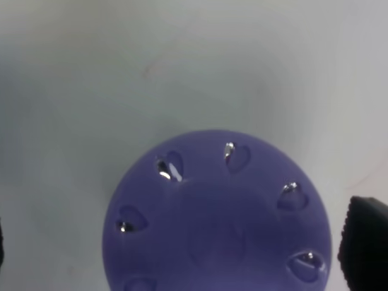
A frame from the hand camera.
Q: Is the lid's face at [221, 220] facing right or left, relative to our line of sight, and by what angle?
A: 8 degrees right
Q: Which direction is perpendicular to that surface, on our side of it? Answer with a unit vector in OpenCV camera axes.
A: [0.08, -0.02, -1.00]
